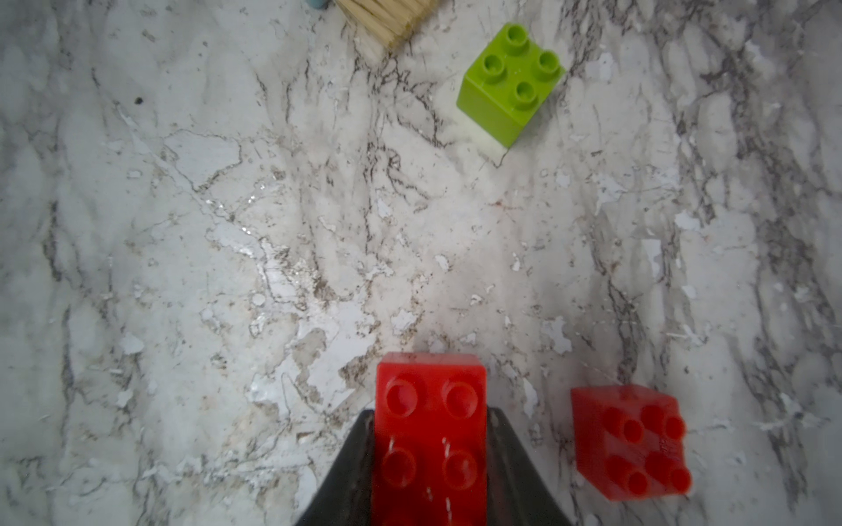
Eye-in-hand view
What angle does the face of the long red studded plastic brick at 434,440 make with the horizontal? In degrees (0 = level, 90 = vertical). 6°
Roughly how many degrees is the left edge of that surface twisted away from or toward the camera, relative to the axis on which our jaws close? 0°
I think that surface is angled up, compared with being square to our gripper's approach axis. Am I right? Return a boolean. True
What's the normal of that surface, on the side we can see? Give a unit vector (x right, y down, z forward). [-0.02, -0.15, -0.99]
